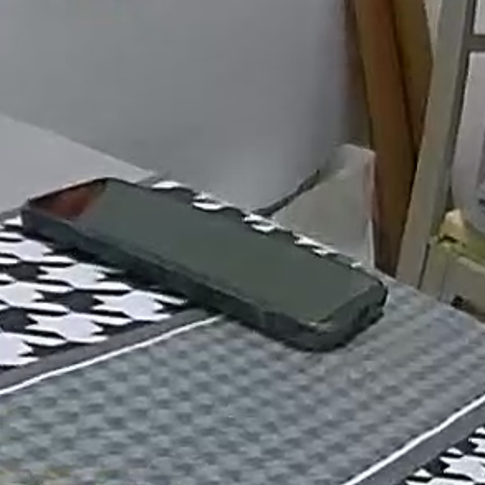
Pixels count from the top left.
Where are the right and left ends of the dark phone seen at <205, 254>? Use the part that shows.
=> <377, 324> and <29, 191>
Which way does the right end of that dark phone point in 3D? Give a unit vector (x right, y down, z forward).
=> x=0.88, y=0.30, z=-0.37
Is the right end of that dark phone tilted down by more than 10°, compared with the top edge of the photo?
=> yes
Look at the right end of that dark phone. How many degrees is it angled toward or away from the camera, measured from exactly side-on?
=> toward the camera by 24°
